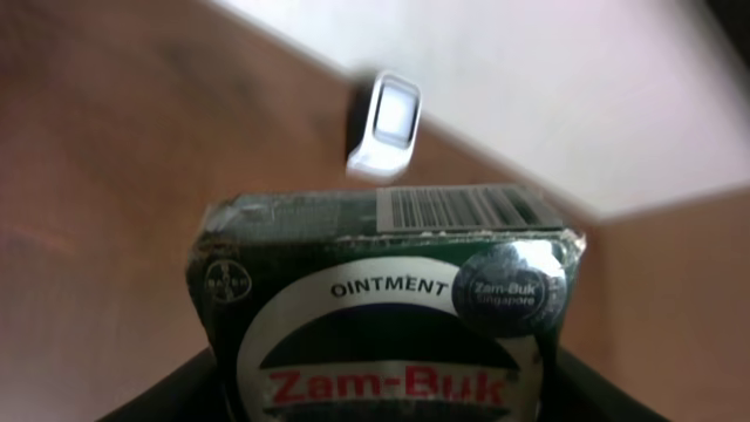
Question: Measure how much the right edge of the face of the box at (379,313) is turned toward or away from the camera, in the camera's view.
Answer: 0°

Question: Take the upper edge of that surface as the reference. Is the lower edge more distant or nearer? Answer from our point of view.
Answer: more distant

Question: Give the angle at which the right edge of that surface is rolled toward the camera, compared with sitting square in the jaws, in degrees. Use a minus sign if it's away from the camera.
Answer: 0

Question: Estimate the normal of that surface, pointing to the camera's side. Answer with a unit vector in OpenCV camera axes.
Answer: x=0.00, y=0.33, z=-0.94

